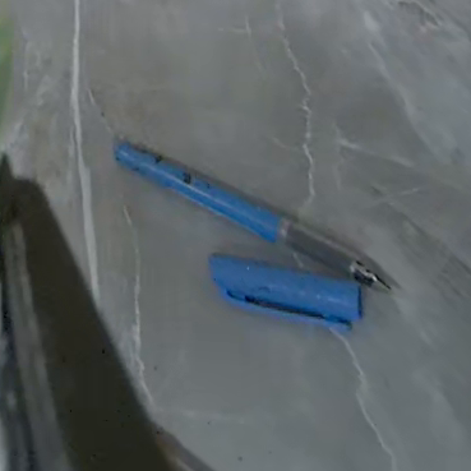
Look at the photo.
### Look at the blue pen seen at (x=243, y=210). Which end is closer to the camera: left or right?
right

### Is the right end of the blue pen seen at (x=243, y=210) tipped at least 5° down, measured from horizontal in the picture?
yes

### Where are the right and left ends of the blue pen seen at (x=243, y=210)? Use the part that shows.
(x=390, y=282) and (x=115, y=148)

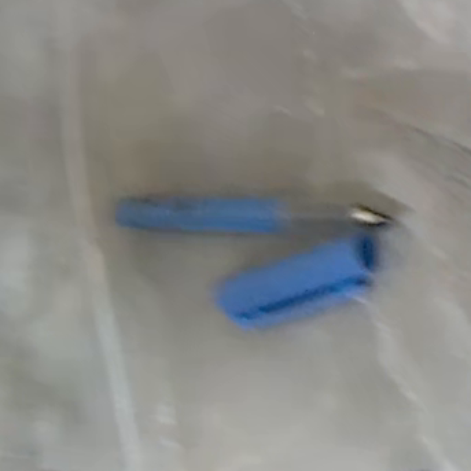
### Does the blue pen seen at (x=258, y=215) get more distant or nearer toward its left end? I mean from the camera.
more distant

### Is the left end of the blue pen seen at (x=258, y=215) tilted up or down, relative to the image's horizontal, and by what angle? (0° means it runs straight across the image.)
0°

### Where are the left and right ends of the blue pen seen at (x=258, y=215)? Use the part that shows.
(x=115, y=214) and (x=390, y=216)

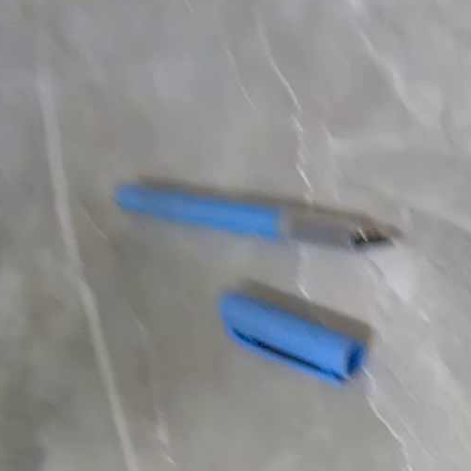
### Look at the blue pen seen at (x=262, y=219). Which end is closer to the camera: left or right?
right

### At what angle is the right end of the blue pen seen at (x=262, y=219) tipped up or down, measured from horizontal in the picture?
9° down

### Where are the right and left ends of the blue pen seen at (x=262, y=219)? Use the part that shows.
(x=390, y=238) and (x=115, y=196)

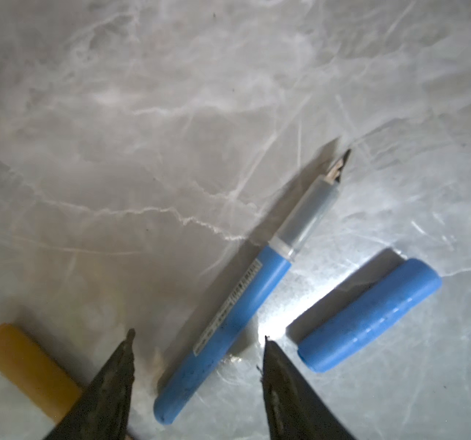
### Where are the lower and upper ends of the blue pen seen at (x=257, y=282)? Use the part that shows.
(x=158, y=421) and (x=352, y=151)

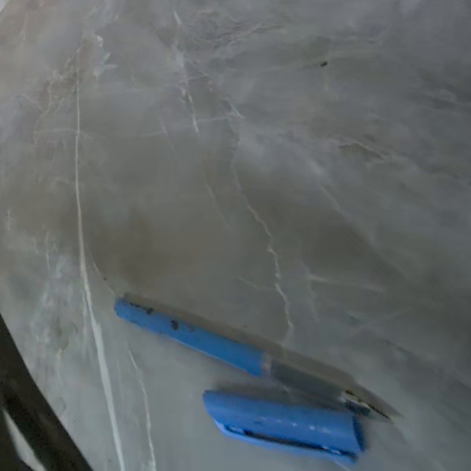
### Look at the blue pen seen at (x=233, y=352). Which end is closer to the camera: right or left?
right

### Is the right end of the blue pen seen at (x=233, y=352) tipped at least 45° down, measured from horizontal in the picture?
no

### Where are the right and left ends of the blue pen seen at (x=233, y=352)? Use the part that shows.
(x=389, y=416) and (x=115, y=304)

